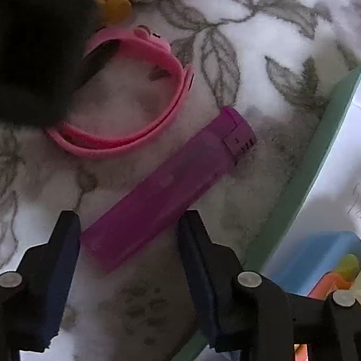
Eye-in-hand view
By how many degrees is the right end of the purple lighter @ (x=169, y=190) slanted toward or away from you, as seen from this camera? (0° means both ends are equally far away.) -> 8 deg away
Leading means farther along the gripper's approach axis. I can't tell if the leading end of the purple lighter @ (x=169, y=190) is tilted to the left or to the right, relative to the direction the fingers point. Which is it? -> right
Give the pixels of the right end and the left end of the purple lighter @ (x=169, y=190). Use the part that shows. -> (x=244, y=118) and (x=92, y=259)
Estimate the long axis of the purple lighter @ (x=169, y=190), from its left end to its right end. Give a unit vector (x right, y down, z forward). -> (0.72, -0.68, 0.17)
